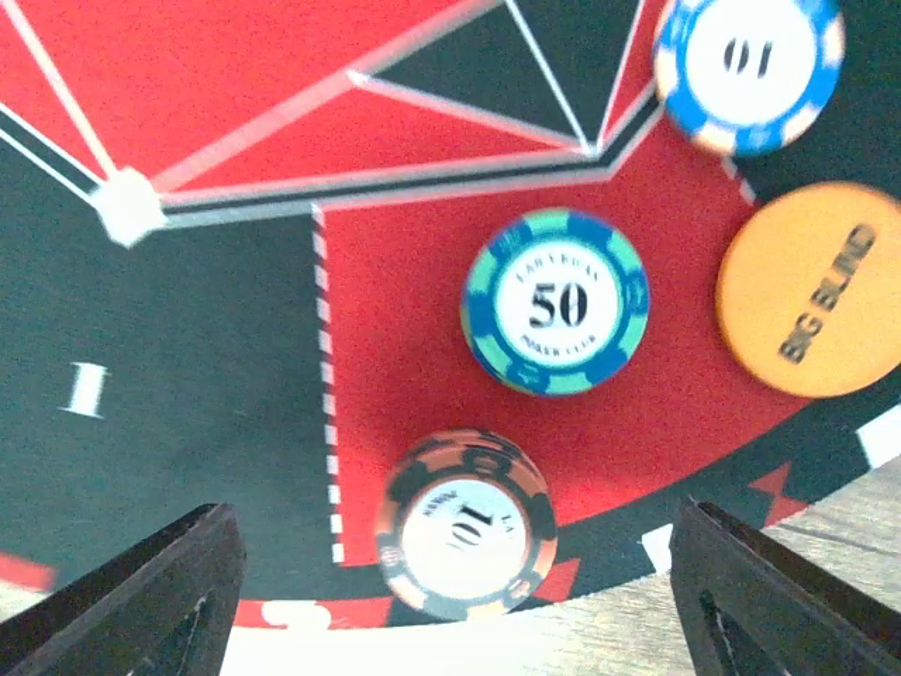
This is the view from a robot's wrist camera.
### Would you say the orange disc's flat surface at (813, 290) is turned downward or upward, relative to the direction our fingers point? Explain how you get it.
Normal (right, down, forward): [0.00, 0.09, -1.00]
Fingers: [0.01, -0.42, 0.91]
Result: Upward

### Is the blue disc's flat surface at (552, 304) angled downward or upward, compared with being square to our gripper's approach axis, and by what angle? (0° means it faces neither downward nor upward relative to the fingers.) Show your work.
Normal (right, down, forward): [-0.03, 0.09, -1.00]
Fingers: [0.01, -0.42, 0.91]
Result: 20° upward

